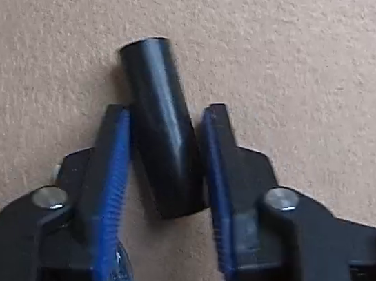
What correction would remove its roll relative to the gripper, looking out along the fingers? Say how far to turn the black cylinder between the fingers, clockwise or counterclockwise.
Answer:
Turn it clockwise by 15 deg
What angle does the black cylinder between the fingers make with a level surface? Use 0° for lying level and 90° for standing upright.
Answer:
5 deg
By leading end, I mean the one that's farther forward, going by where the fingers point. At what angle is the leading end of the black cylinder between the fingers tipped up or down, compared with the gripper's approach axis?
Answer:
Up by 59 deg
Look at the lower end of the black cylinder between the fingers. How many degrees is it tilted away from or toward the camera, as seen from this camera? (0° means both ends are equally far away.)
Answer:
Away by 1 deg
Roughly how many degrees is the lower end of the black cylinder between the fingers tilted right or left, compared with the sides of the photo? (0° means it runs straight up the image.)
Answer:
Right by 13 deg
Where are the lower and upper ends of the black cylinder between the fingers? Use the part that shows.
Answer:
(184, 216) and (143, 39)
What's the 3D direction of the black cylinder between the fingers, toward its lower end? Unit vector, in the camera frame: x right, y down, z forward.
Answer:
(0.23, 0.97, 0.05)
